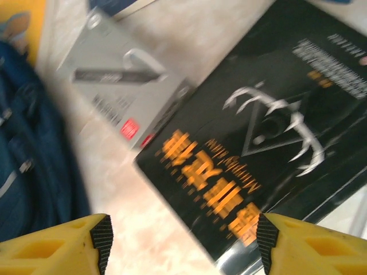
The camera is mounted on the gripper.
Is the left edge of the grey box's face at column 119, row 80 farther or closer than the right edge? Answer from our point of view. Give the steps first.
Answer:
Normal (right, down, forward): (-0.38, -0.10, -0.92)
Result: Farther
